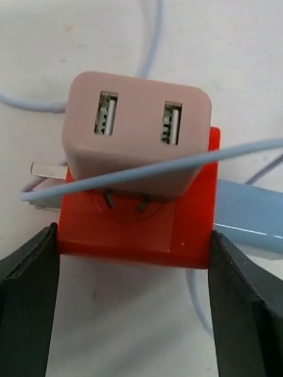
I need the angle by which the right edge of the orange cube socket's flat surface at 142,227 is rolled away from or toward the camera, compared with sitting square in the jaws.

8° away

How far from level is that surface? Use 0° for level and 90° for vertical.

19°

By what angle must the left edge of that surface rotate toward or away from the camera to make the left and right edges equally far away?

turn it 6° away from the camera

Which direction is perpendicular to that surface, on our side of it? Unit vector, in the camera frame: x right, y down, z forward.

x=0.10, y=-0.17, z=-0.98

